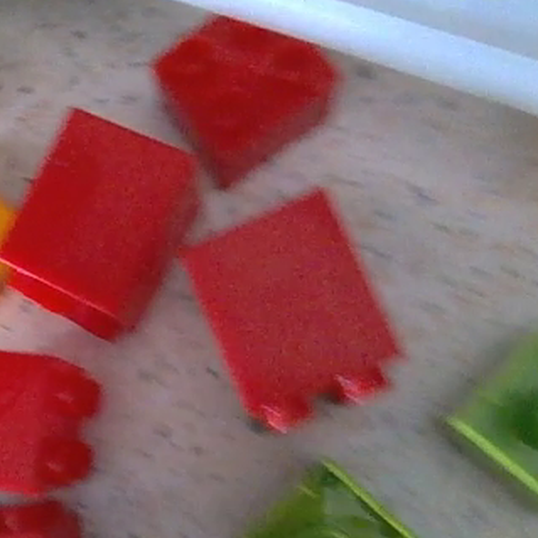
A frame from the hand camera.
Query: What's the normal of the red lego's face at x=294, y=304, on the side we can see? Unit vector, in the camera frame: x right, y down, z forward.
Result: [0.02, -0.24, -0.97]
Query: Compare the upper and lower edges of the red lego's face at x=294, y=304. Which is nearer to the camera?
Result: lower
